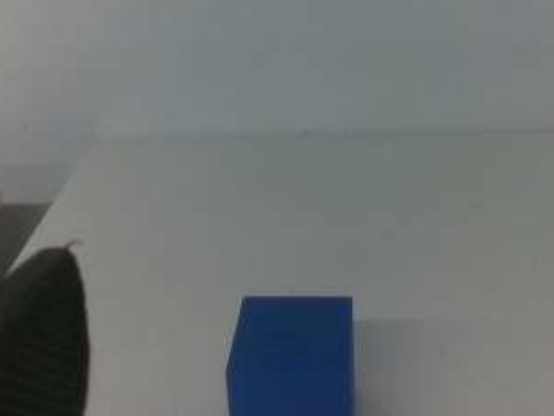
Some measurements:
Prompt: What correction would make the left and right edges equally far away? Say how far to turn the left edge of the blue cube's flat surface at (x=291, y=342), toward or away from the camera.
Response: turn it toward the camera by 5°

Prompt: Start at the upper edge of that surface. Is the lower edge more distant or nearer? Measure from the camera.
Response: nearer

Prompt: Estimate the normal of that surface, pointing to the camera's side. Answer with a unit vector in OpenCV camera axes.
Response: x=-0.07, y=-0.80, z=-0.60

